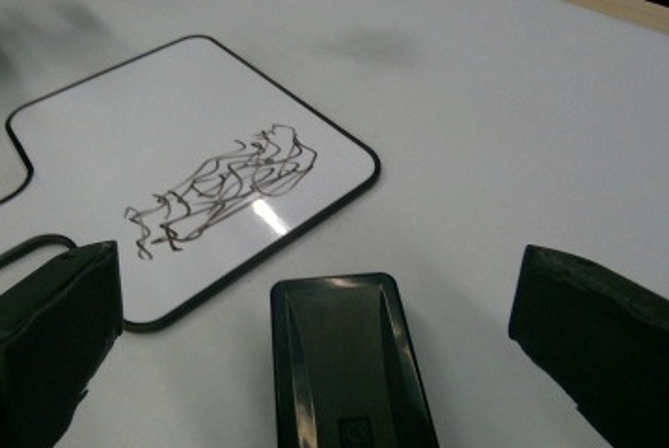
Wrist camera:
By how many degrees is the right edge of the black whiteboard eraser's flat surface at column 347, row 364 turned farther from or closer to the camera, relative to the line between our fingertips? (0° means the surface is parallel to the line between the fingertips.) 5 deg closer
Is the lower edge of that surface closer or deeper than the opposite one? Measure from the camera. closer
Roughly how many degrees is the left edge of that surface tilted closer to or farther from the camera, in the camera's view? 4 deg closer
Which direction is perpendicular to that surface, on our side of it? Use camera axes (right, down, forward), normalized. (0.04, -0.59, -0.80)
